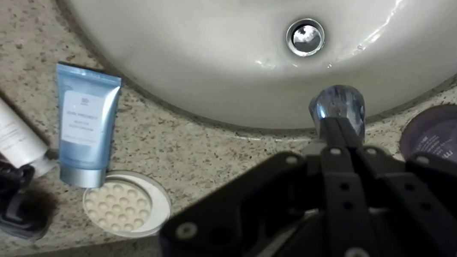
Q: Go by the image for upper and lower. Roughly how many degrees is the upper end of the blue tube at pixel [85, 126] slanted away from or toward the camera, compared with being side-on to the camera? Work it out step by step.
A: Ends: upper [87, 65]; lower [83, 189]
Axis, lower to upper (right, down, forward): x=0.17, y=-0.89, z=-0.42
Result: 27° toward
